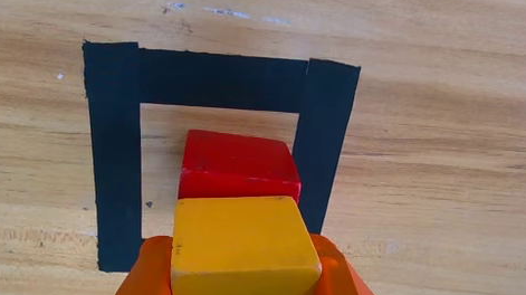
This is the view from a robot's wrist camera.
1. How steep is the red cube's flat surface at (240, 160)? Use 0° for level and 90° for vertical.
88°
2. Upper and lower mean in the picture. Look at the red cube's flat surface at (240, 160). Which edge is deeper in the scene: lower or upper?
The upper edge
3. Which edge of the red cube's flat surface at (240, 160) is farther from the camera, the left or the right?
The right edge
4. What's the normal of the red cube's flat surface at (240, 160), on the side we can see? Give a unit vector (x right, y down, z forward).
[0.16, -0.94, -0.31]
